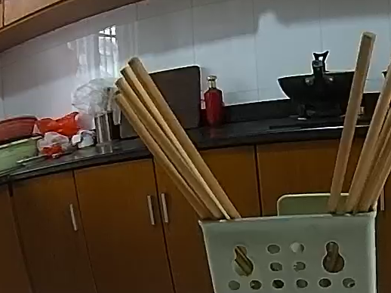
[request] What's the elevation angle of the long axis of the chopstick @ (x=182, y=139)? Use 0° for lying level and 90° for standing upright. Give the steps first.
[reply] Ends: lower (x=237, y=219); upper (x=130, y=59)
Axis, upper to lower (right, down, forward): x=0.55, y=0.81, z=0.19
Up: x=-0.12, y=-0.99, z=-0.07
Result: 62 degrees.
